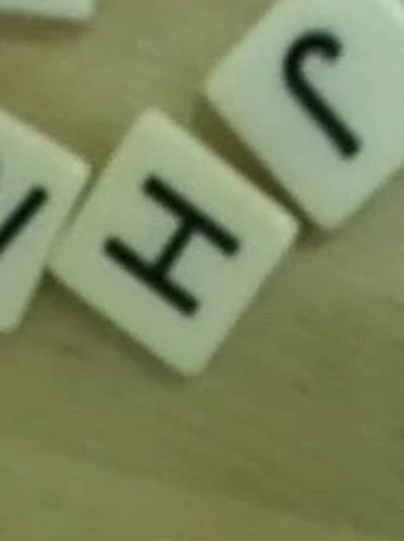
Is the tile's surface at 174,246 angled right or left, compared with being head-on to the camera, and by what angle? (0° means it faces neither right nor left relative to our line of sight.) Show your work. Normal (right, down, forward): (-0.17, 0.07, -0.98)
Result: Left by 11 deg
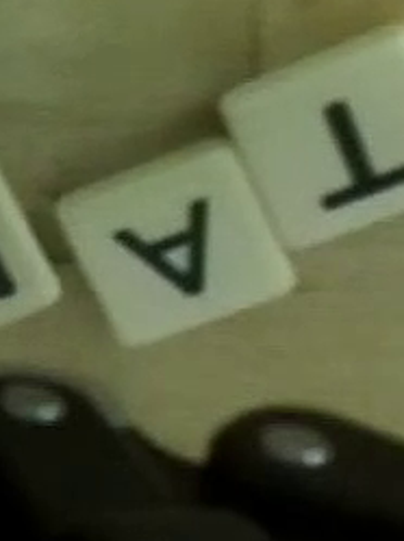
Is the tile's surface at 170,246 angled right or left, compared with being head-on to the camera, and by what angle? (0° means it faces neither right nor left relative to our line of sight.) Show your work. Normal (right, down, forward): (0.18, 0.50, -0.84)
Result: Right by 11 deg
